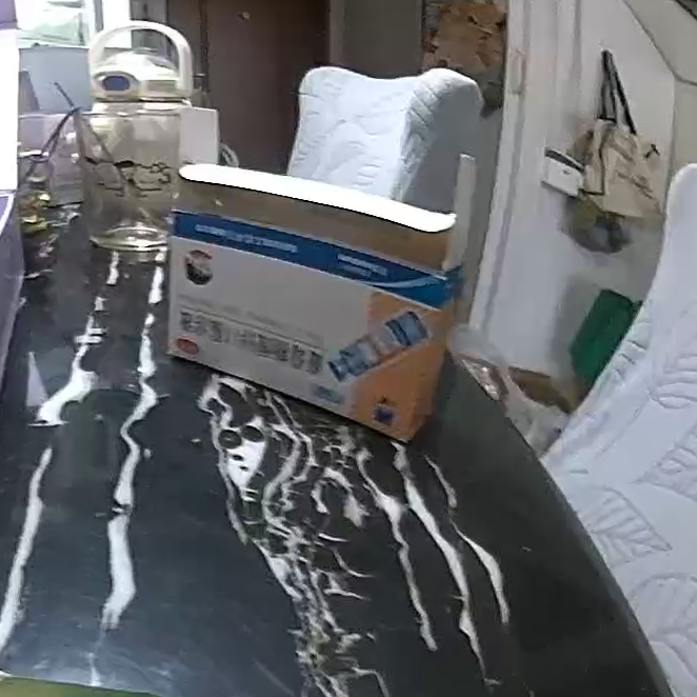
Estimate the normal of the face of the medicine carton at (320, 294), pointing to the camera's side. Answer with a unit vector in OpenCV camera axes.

x=-0.35, y=0.24, z=-0.91

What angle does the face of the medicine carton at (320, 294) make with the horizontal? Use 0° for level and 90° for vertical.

88°

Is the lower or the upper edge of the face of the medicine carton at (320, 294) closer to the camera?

upper

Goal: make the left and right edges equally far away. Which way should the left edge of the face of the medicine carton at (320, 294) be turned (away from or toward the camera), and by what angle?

turn it toward the camera by 22°

